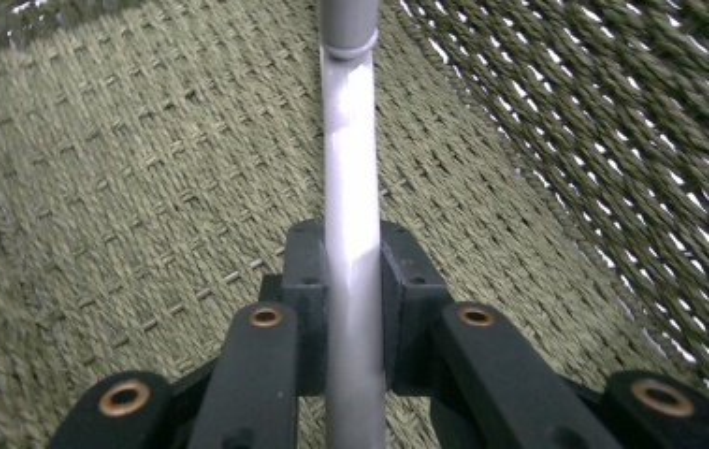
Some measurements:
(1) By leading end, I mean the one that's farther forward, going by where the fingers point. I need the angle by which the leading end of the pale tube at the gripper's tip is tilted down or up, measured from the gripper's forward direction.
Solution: Up by 61 degrees.
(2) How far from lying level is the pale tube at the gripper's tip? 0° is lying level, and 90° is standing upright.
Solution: 8 degrees.
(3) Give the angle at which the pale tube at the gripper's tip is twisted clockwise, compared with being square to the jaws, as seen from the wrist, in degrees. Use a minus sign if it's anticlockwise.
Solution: -1
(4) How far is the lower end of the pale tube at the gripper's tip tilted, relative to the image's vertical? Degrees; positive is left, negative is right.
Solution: -2
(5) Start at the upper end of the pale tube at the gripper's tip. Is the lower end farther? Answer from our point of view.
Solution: No.
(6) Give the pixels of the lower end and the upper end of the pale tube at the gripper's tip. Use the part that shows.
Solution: (360, 448) and (348, 47)
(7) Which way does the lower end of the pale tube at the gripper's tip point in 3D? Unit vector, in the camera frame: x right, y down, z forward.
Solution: [0.03, 0.98, -0.19]
